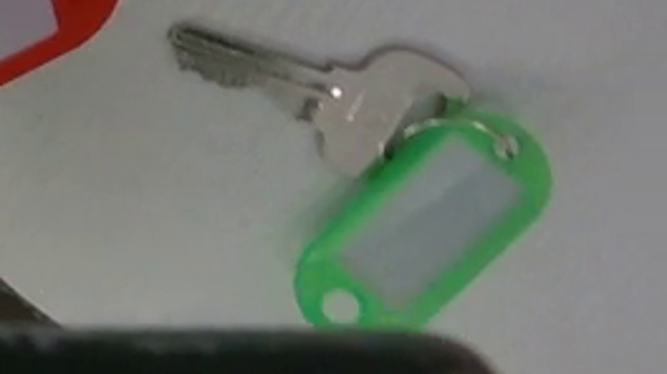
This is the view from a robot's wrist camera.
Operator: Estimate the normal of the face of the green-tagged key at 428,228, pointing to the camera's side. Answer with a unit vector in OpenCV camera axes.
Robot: (0.07, 0.27, -0.96)
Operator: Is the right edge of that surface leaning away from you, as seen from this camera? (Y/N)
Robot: Y
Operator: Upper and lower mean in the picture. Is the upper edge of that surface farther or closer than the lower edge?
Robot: closer
